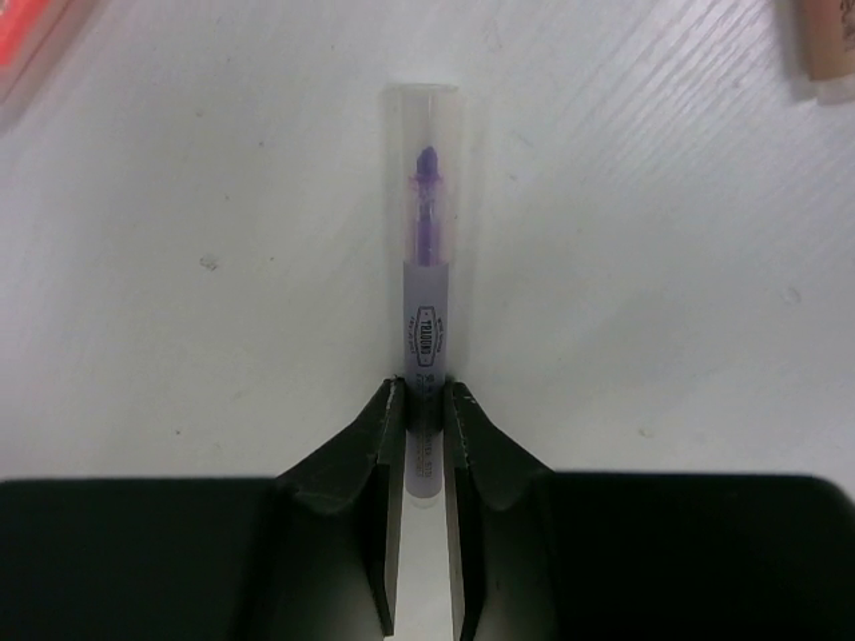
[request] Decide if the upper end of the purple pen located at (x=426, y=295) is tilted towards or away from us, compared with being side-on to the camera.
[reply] Towards
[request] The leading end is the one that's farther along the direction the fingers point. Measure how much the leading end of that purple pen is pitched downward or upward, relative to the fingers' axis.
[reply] 62 degrees up
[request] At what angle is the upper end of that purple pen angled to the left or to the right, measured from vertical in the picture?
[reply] 1 degree right
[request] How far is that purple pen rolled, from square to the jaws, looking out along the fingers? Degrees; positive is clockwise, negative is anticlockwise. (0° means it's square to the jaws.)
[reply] 2
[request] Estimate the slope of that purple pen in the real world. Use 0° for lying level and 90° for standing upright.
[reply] 8 degrees
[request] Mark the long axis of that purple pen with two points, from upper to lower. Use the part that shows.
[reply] (x=431, y=86) and (x=422, y=498)
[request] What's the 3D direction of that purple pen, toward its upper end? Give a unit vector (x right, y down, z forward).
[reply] [0.02, -0.93, -0.36]
